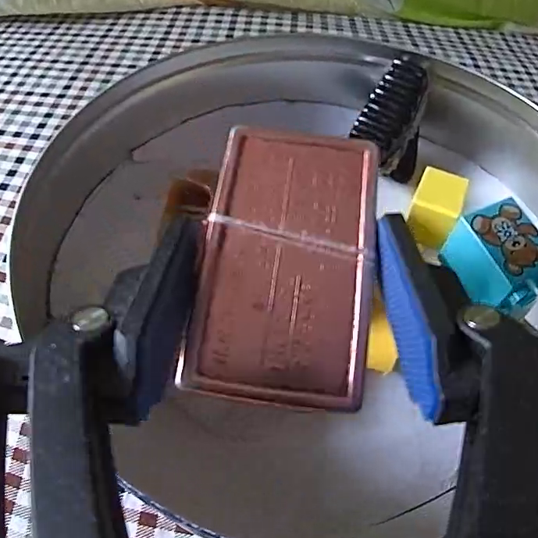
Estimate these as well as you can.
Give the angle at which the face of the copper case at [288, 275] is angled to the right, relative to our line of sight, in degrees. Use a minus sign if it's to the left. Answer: 5
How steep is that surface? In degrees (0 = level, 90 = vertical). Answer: 17 degrees
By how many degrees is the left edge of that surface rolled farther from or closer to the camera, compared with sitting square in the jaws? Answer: closer by 3 degrees
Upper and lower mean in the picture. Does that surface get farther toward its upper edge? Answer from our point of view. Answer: yes
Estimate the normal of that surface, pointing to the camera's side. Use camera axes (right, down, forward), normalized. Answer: [0.04, -0.32, -0.95]
